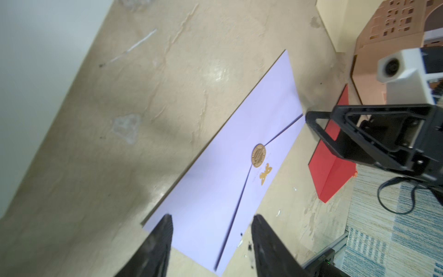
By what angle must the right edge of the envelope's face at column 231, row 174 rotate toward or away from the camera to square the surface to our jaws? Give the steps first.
Normal (right, down, forward): (0.64, 0.15, -0.75)
Line between the fingertips: (1.00, -0.01, 0.04)
Result: Turn it 37 degrees toward the camera

